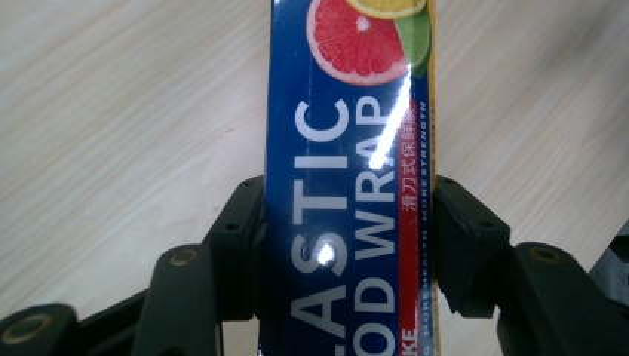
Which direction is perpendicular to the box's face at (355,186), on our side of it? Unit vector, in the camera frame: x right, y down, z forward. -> x=-0.08, y=-0.13, z=-0.99
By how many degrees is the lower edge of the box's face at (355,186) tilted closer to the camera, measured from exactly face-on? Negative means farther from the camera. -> 6
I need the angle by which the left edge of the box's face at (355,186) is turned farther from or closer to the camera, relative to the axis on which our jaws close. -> 5° farther
